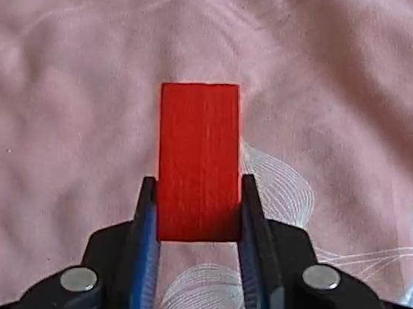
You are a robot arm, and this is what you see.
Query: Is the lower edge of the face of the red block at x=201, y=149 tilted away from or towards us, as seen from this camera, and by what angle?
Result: towards us by 12 degrees
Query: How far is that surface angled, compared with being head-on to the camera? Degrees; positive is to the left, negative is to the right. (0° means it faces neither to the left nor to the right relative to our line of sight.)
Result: 1
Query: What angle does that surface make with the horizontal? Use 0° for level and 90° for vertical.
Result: 10 degrees
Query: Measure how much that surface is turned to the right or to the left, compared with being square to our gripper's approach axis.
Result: to the left by 2 degrees
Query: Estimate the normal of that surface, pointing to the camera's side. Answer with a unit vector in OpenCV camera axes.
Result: [-0.01, -0.20, -0.98]
